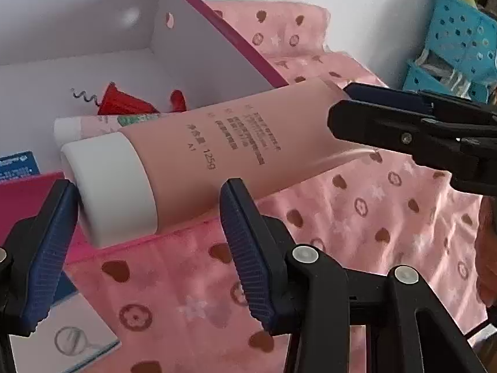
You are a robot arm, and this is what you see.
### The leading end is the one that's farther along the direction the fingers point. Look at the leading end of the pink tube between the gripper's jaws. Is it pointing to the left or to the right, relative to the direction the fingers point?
right

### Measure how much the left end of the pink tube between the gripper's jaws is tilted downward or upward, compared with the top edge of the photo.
down by 19°

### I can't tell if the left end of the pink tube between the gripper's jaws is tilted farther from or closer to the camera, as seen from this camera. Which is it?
closer

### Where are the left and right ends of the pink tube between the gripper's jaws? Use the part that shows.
(x=75, y=200) and (x=354, y=106)

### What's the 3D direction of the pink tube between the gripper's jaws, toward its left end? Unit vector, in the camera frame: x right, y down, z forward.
x=-0.75, y=0.31, z=-0.58

